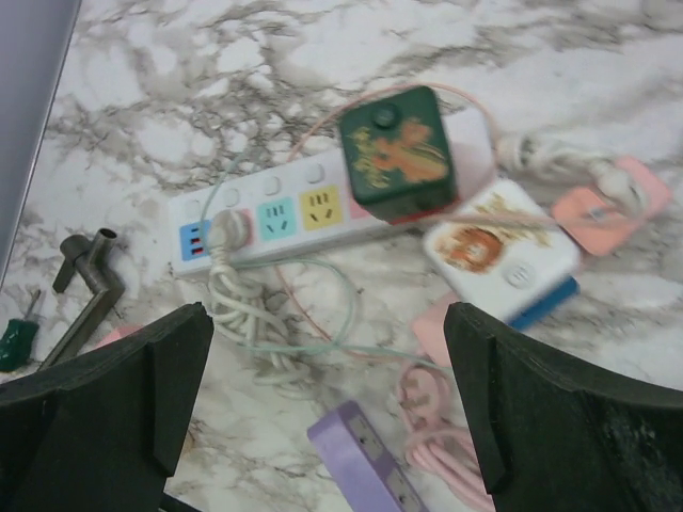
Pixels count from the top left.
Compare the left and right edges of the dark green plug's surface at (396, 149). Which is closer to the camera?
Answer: The right edge.
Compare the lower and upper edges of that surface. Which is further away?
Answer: The upper edge.
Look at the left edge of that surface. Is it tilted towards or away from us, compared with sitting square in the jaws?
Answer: Away.
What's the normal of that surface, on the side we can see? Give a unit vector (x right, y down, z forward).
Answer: (-0.30, -0.09, -0.95)
